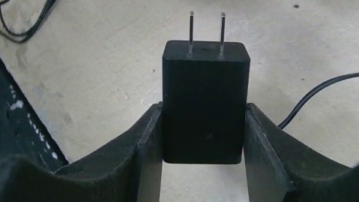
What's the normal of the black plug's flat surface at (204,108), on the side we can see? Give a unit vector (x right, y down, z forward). [-0.05, 0.38, -0.92]
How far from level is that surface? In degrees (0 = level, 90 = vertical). 32 deg
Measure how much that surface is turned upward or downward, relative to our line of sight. 24 deg down
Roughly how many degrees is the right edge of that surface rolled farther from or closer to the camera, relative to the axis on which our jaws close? 2 deg farther
